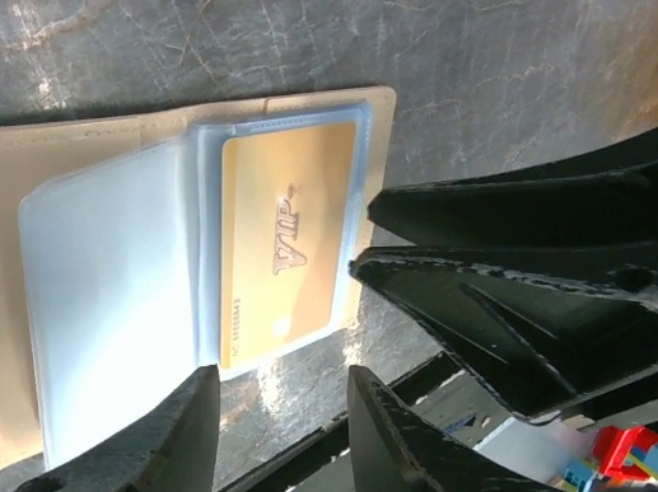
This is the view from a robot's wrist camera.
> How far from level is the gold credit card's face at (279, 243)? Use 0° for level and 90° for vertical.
0°
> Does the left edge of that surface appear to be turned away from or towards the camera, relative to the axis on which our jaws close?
towards
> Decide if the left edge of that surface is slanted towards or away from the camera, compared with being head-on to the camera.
towards
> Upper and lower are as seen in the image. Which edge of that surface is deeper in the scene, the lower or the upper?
lower
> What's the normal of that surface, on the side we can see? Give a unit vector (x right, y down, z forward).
[0.67, 0.39, -0.63]
